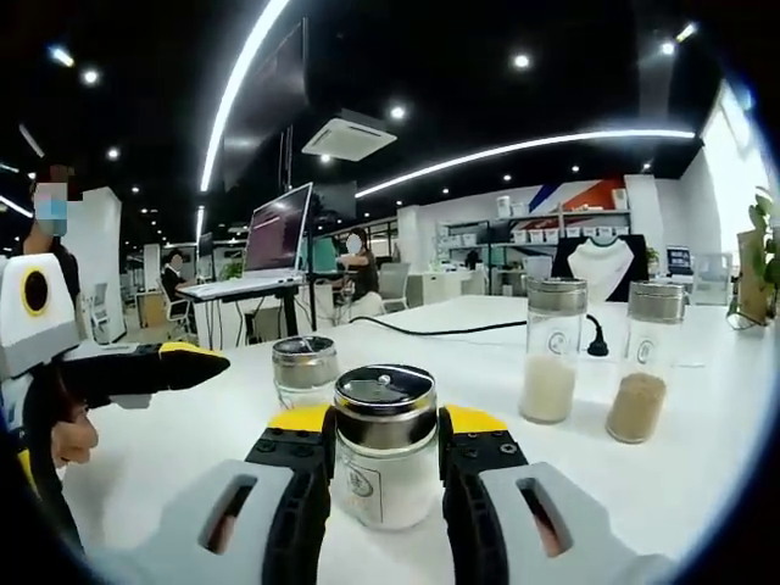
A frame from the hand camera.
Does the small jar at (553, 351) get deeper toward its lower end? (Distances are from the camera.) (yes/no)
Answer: yes
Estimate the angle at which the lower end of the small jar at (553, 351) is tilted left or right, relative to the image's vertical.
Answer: 6° left
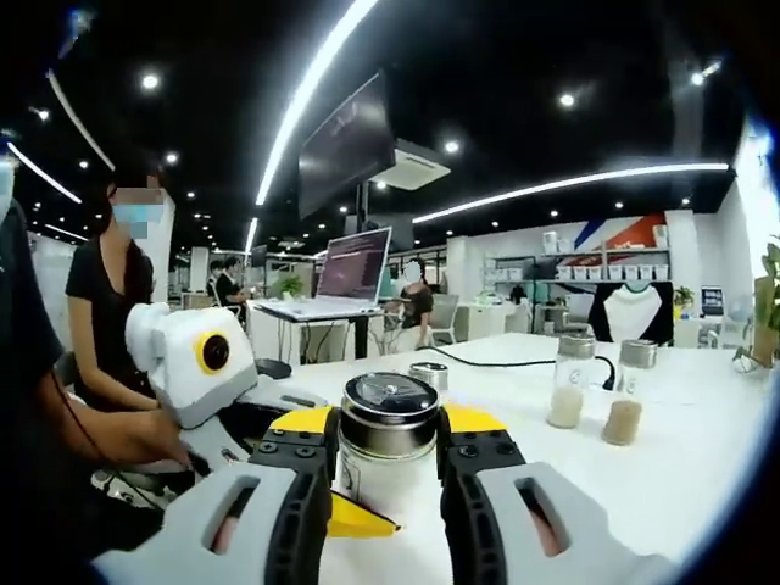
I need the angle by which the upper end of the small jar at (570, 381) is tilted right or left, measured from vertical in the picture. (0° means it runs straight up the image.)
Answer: 9° right
